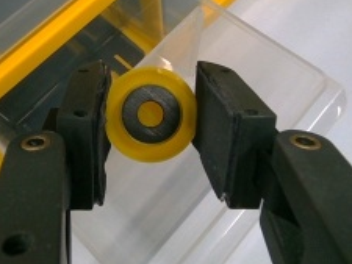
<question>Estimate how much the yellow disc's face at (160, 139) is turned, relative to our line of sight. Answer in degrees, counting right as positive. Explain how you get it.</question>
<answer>Normal (right, down, forward): x=0.07, y=0.08, z=-0.99
Result: 2</answer>
